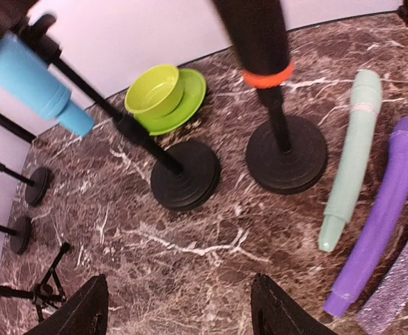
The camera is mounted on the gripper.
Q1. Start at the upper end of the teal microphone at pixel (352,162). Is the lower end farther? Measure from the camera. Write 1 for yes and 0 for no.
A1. 0

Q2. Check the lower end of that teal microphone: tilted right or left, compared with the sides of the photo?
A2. left

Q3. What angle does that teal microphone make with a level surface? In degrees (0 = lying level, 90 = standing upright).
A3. 4 deg

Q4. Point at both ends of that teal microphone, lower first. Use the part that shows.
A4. (323,251) and (367,69)

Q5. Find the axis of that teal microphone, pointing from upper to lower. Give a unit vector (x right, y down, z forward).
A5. (-0.42, 0.89, -0.17)

